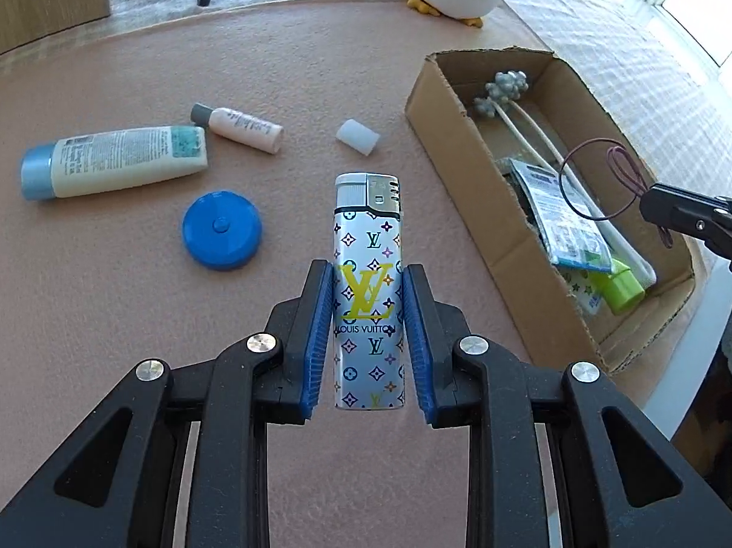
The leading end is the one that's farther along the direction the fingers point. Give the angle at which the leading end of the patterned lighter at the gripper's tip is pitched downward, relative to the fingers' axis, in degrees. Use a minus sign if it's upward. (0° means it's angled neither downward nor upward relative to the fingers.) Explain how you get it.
Ends: upper x=367, y=172; lower x=370, y=409
Axis, lower to upper (right, down, forward): (-0.01, -0.99, 0.11)
Fingers: (-0.01, -0.51, 0.86)
Result: -53

